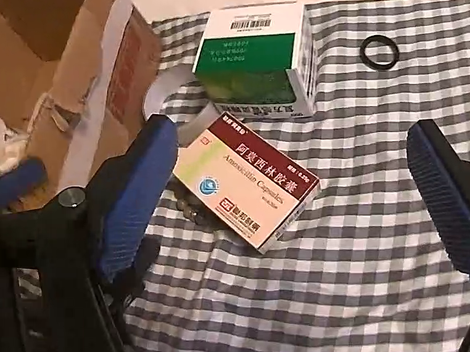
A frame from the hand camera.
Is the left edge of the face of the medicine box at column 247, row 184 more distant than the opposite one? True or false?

true

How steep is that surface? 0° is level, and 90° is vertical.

8°

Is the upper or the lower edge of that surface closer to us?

lower

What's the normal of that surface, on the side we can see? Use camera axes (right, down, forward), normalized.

[-0.24, -0.34, -0.91]

